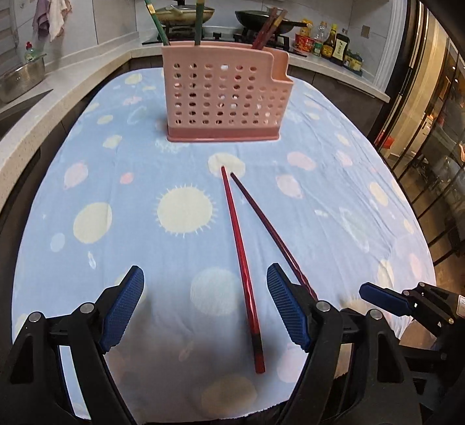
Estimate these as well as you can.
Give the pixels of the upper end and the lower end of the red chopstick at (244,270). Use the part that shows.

(222,166) and (260,373)

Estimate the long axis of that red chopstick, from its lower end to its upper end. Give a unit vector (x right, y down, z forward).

(-0.18, -0.83, 0.53)

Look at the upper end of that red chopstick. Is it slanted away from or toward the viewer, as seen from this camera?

away from the viewer

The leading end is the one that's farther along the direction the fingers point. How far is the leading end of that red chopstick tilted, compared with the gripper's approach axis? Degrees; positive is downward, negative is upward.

-41

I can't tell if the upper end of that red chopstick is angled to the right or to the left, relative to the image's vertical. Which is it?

to the left

